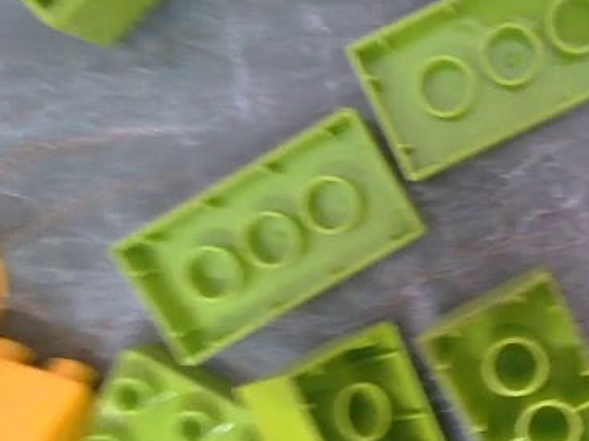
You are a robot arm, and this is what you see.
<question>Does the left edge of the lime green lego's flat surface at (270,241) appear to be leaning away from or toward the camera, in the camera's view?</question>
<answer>away</answer>
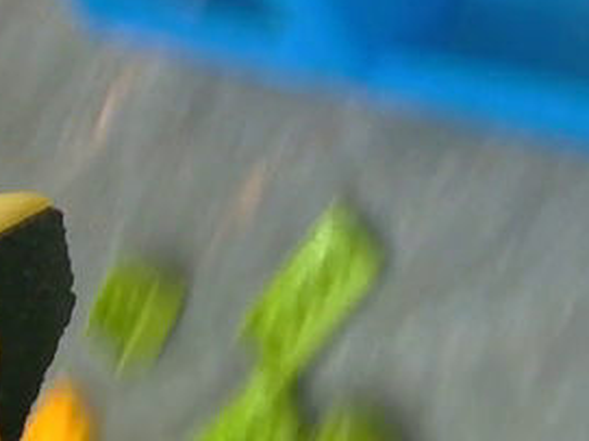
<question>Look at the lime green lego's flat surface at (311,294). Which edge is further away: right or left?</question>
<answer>left</answer>
